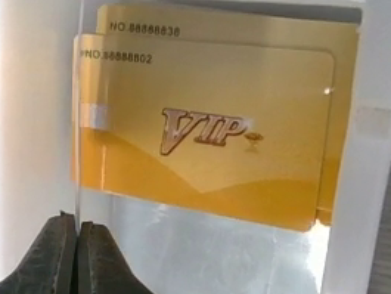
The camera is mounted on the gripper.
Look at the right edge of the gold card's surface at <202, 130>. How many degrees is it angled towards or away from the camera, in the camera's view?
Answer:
Towards the camera by 21°
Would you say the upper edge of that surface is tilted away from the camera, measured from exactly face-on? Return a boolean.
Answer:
False
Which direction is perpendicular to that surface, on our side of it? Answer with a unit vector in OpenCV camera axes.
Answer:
(-0.37, 0.18, -0.91)
